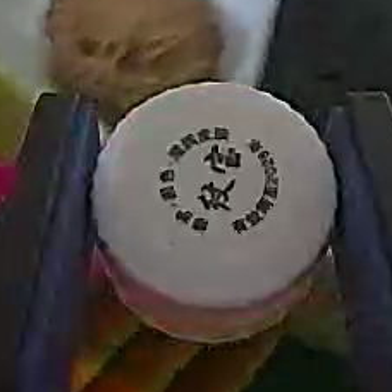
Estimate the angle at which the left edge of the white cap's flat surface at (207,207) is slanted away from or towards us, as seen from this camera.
Away by 1 degree.

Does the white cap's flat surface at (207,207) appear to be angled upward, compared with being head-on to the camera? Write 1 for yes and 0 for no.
1

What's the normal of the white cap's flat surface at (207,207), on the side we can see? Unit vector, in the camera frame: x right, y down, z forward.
(-0.03, -0.27, -0.96)

